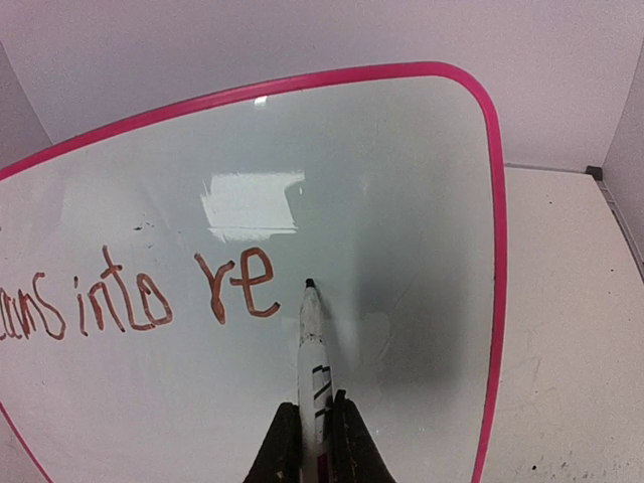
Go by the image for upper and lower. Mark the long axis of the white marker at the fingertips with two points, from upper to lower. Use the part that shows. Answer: (311,279) and (317,482)
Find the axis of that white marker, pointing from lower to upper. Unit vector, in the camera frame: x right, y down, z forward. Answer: [-0.04, -0.34, 0.94]
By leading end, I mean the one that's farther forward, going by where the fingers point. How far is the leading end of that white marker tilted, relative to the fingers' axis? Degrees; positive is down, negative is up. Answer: 6
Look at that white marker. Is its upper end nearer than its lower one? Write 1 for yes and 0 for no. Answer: 0
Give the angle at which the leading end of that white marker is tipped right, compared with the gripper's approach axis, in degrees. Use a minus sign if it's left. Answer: -1
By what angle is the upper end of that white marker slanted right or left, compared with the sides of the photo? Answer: 2° left.
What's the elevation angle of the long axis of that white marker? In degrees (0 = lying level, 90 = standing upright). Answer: 27°.
